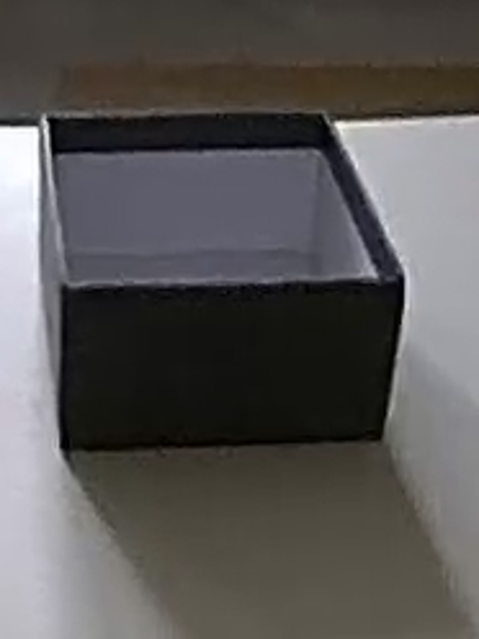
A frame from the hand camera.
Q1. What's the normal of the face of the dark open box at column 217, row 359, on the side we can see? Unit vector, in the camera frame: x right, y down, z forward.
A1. (0.17, 0.53, -0.83)

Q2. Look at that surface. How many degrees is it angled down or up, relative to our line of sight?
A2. Down by 34 deg

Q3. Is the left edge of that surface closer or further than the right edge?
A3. Closer

